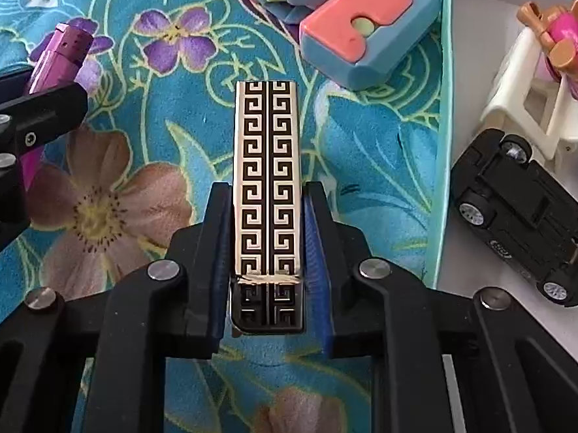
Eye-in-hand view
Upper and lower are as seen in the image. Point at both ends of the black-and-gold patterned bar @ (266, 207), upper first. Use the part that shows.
(262, 79) and (269, 334)
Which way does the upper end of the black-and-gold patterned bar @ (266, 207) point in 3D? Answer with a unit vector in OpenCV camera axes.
[-0.05, -0.97, 0.22]
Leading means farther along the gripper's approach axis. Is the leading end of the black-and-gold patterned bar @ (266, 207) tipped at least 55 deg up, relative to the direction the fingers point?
no
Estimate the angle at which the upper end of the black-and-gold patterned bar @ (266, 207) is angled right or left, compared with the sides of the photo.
2 deg left
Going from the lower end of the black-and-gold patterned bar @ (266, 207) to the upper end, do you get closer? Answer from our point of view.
no
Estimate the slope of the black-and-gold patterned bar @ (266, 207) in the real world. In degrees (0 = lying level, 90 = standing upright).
0 deg
